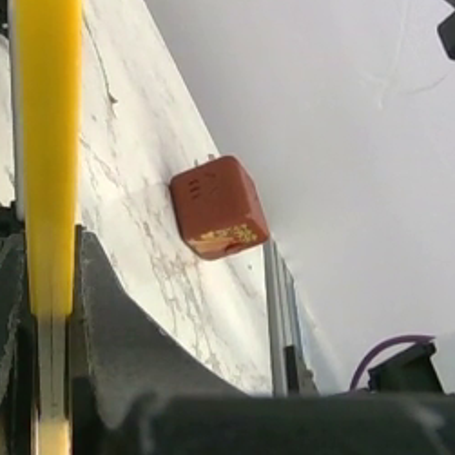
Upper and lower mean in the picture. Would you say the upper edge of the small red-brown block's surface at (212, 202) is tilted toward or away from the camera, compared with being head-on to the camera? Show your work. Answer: Normal (right, down, forward): (-0.26, -0.33, -0.91)
Result: Away.
